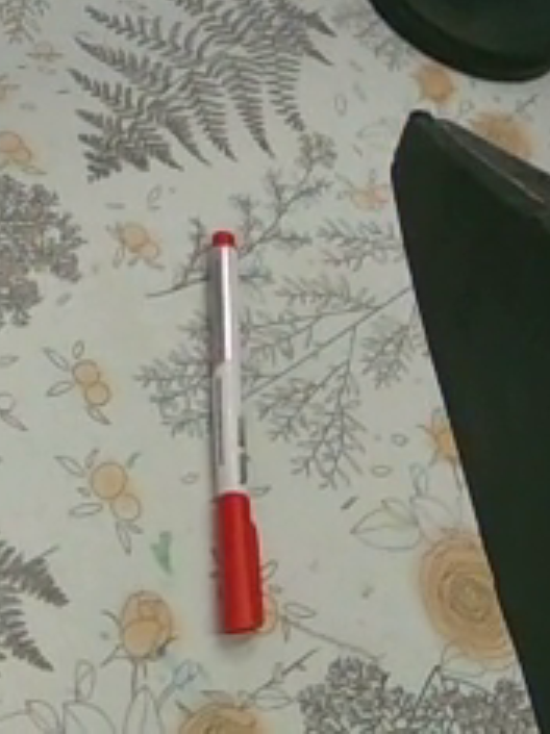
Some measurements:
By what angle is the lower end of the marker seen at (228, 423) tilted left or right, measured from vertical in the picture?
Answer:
3° right.
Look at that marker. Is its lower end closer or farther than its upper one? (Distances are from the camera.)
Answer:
Closer.
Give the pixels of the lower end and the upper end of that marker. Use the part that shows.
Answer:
(239, 632) and (218, 232)
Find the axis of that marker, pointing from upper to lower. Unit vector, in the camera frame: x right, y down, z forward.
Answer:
x=0.05, y=0.89, z=-0.46
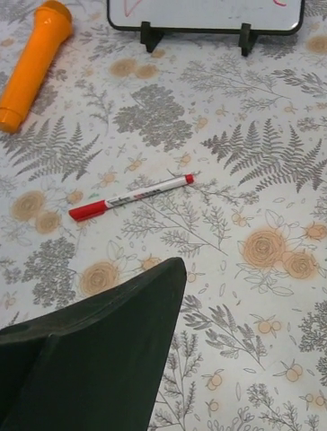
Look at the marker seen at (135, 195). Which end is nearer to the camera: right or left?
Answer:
Right.
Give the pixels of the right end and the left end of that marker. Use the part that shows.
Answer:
(192, 177) and (70, 216)
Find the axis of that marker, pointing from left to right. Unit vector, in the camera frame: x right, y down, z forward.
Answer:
x=0.91, y=-0.32, z=-0.26
